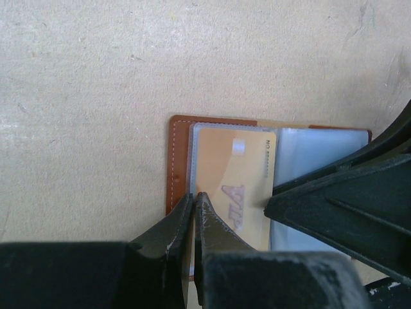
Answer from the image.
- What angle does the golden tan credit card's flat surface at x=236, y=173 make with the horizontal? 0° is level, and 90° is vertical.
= 3 deg
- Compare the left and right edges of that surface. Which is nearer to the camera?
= left
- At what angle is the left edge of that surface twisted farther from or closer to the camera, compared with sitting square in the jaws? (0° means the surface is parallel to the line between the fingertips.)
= 17 deg closer
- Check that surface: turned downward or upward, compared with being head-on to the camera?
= down
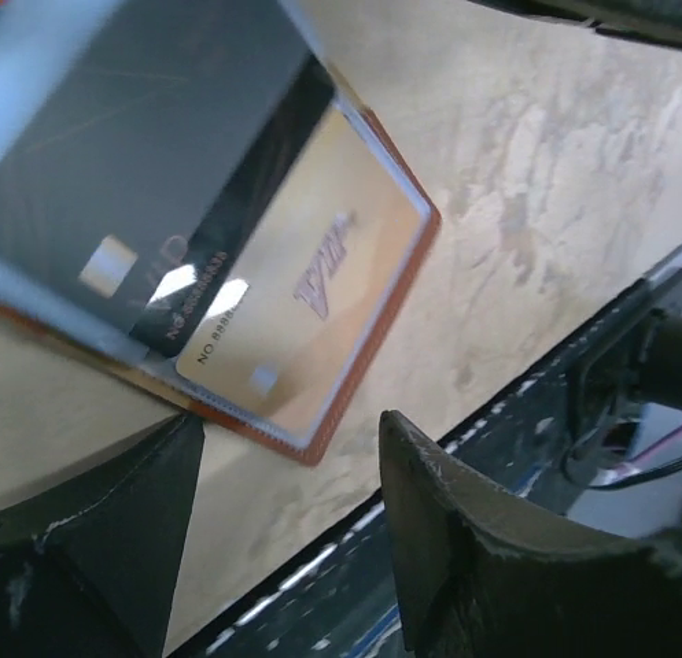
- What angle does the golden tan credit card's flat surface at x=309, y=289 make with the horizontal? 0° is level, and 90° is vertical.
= 5 deg
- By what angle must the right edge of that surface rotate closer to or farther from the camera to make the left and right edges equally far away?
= turn it 43 deg closer to the camera
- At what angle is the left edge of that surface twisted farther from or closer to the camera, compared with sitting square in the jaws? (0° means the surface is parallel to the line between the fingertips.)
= 42 deg closer
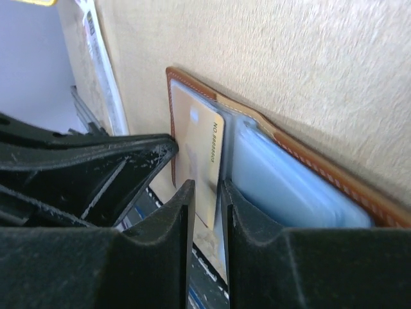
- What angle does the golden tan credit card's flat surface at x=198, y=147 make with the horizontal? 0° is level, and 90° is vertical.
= 0 deg
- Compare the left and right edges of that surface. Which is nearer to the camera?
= right
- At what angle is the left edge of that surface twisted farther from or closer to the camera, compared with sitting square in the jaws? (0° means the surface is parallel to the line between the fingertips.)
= 55 deg farther
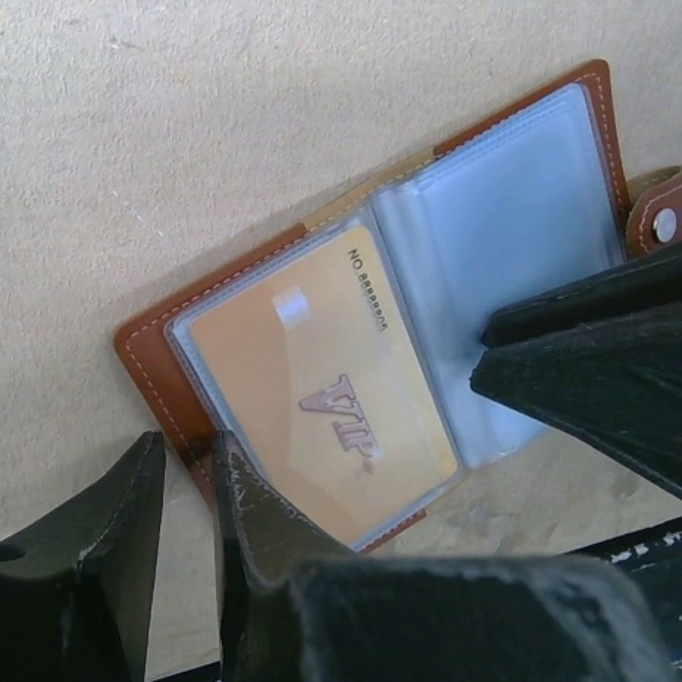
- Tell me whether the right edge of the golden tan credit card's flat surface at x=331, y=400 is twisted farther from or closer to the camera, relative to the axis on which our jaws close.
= farther
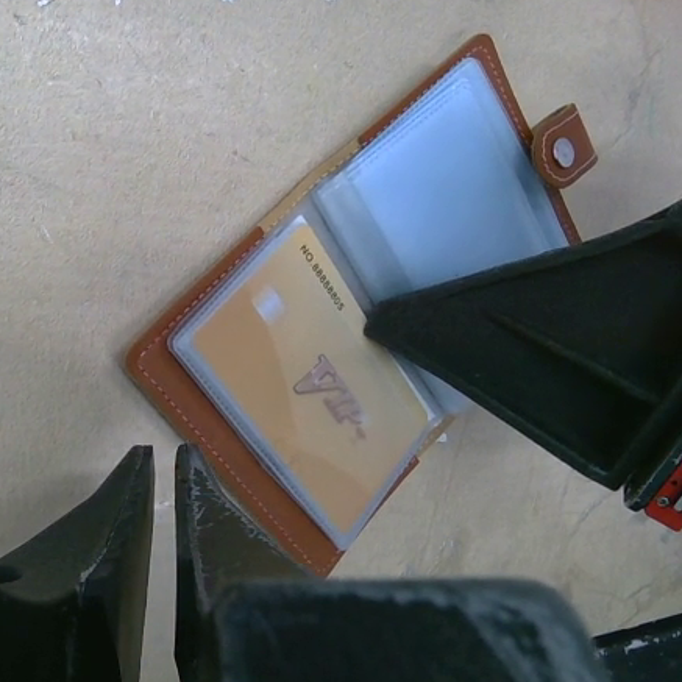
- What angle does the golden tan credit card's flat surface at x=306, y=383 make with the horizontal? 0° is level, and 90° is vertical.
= 6 deg
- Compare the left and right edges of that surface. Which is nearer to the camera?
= left
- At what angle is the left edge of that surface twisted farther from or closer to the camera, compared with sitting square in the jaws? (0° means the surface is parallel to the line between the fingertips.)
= 28 deg closer
